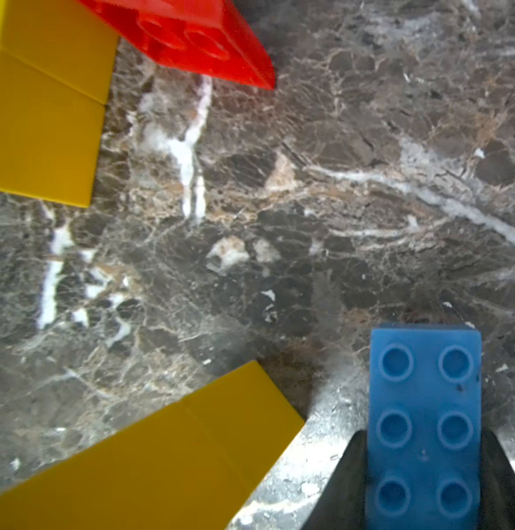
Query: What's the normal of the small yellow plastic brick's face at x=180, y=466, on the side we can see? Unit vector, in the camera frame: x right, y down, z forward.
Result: (0.68, -0.65, -0.35)
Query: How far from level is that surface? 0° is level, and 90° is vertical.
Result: 89°.
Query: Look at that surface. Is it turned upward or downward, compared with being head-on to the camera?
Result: Upward.
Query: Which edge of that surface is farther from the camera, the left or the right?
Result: The right edge.
